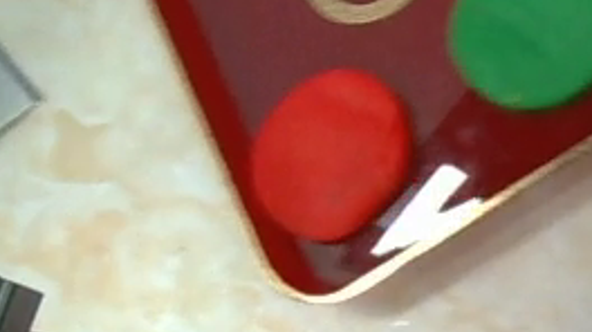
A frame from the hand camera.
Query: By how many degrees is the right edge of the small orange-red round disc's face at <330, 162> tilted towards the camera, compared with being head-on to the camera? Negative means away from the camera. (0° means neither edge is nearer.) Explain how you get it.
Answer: Normal (right, down, forward): (-0.50, -0.25, -0.83)
Result: 29
